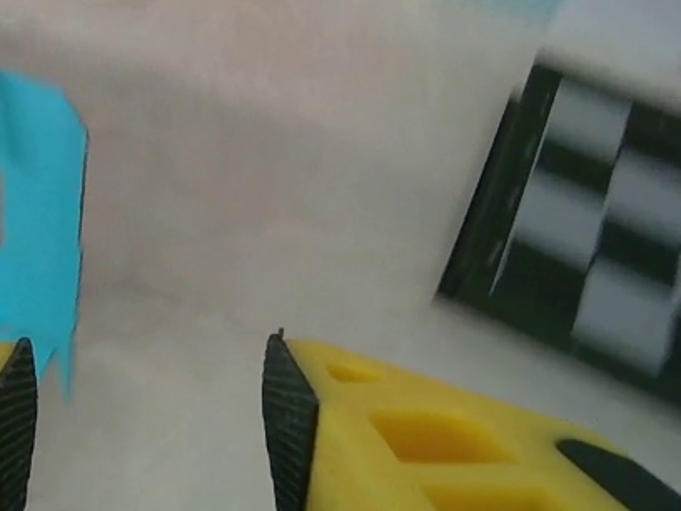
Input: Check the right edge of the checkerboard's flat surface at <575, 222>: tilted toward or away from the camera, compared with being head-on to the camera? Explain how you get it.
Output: Normal (right, down, forward): (0.21, -0.42, -0.88)
Result: Away from the camera.
